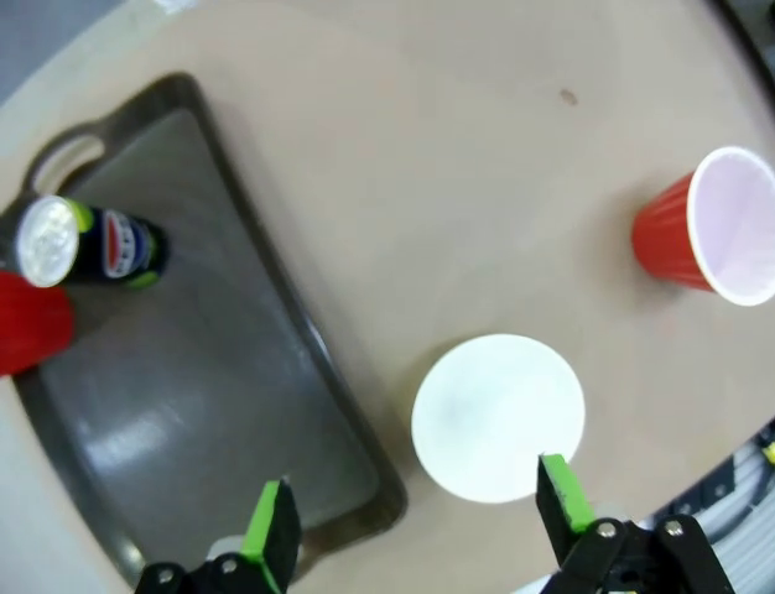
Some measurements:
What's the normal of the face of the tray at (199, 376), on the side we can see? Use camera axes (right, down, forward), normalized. (-0.01, 0.02, -1.00)
